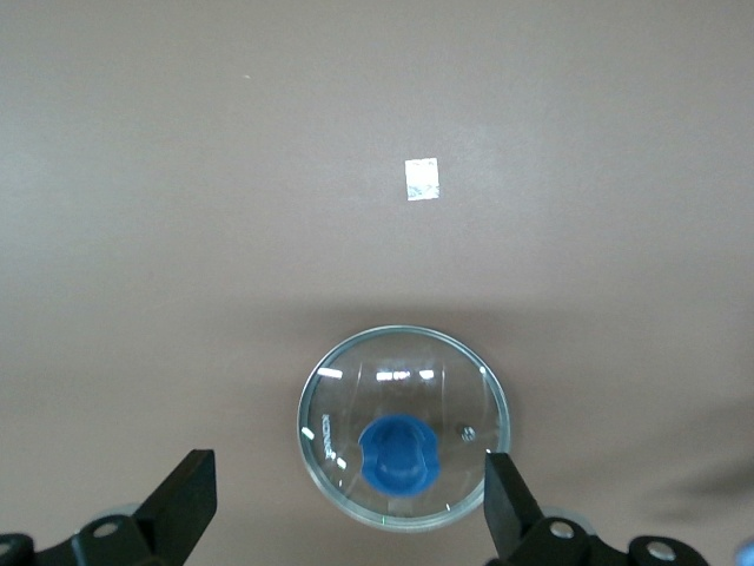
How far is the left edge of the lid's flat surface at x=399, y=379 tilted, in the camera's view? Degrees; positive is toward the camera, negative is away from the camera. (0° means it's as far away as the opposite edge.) -3
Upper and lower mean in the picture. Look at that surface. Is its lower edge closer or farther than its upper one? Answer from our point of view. farther
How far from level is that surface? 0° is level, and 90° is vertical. 0 deg
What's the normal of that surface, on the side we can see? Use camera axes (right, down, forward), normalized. (-0.10, 0.10, -0.99)
